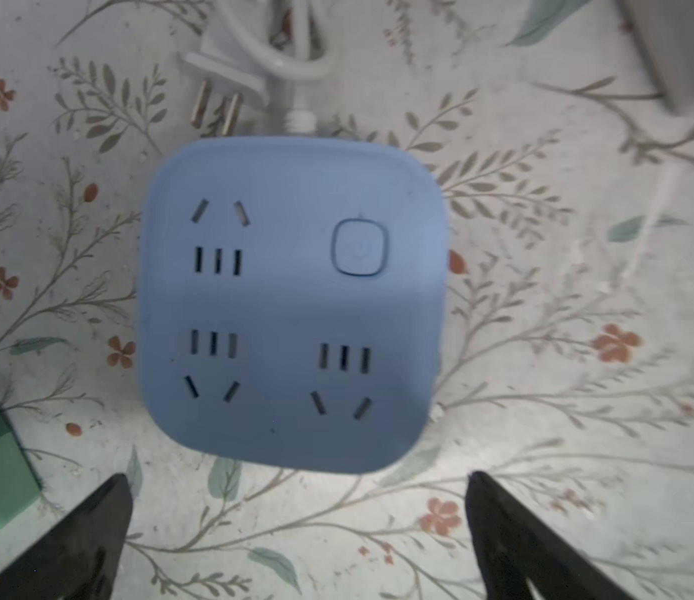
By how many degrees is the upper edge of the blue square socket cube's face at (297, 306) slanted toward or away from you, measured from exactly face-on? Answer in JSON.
{"direction": "toward", "degrees": 6}
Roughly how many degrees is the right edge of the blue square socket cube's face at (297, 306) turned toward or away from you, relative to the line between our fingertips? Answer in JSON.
{"direction": "toward", "degrees": 7}
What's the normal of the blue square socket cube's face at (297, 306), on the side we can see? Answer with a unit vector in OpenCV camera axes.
(0.03, 0.09, -1.00)
